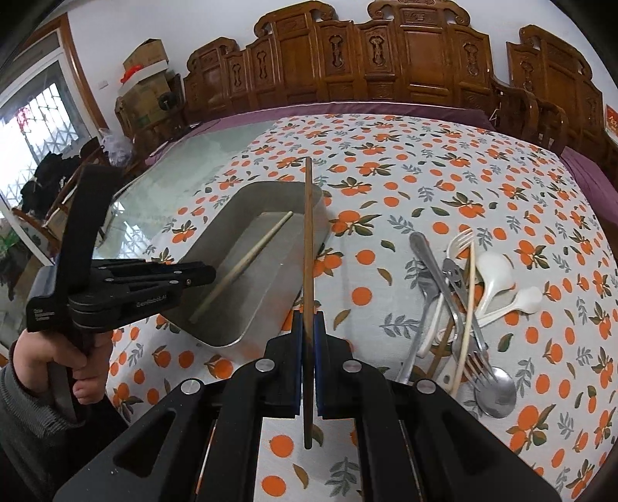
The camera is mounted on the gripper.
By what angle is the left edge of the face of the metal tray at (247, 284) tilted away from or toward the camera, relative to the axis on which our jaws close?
Away from the camera by 12°.
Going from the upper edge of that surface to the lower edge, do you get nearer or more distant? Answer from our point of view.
Nearer.
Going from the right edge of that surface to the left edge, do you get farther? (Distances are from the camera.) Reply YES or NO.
YES
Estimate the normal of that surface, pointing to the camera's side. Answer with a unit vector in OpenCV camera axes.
(-0.20, -0.64, -0.74)
